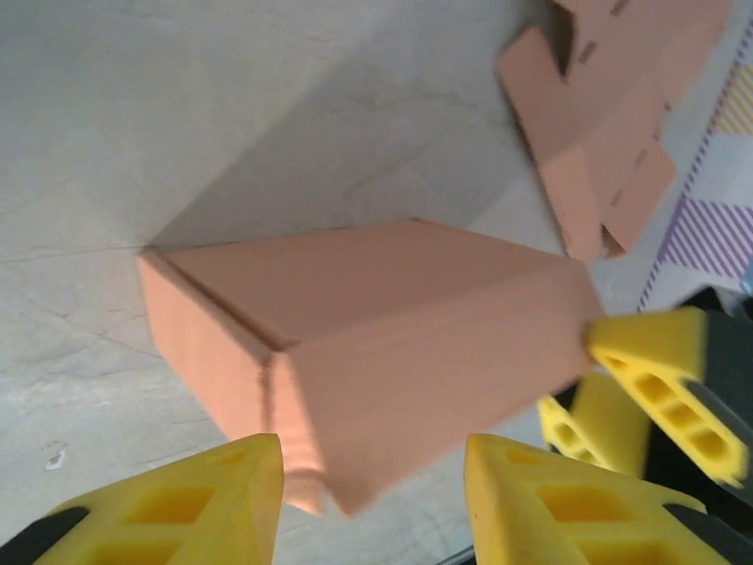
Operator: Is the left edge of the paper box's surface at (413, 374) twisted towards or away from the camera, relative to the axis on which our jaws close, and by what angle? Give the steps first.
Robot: Normal (right, down, forward): (0.59, -0.21, -0.78)
Line between the fingertips: (1.00, -0.01, 0.01)
Result: towards by 36 degrees
